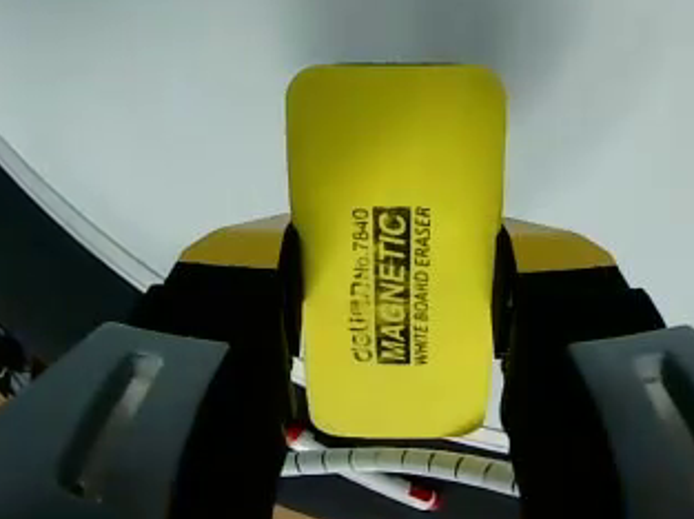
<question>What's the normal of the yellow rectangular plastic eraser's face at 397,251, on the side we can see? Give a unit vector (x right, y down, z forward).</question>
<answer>(-0.13, 0.36, -0.93)</answer>
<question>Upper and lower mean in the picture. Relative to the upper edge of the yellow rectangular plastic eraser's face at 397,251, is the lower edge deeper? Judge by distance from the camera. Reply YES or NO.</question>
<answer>YES</answer>
